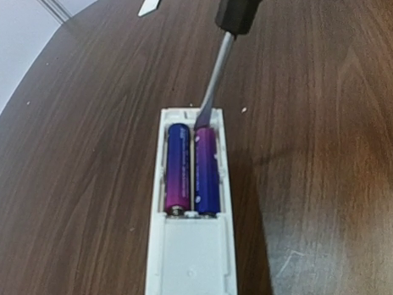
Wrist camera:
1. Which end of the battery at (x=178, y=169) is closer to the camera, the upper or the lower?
Lower.
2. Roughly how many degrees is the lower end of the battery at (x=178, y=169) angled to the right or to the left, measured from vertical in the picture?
0 degrees.
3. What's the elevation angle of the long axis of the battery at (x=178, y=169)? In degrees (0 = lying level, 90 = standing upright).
4 degrees.
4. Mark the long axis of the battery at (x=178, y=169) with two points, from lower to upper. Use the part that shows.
(x=178, y=215) and (x=178, y=123)
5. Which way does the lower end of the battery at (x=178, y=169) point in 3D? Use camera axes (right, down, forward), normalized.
x=0.04, y=0.74, z=-0.67
